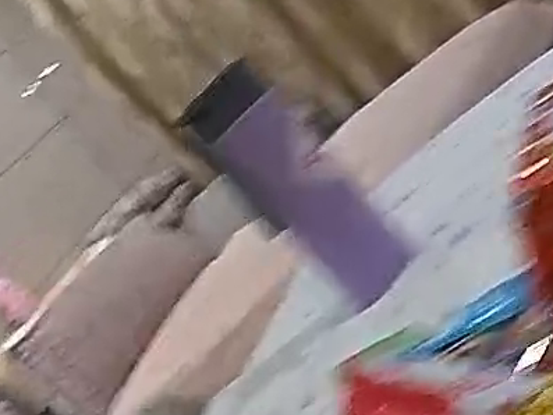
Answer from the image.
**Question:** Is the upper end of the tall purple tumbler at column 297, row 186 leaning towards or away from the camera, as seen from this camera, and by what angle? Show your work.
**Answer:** Ends: upper column 208, row 84; lower column 392, row 285
Axis, lower to upper (right, down, forward): (-0.70, -0.70, -0.11)
Result: towards by 6°

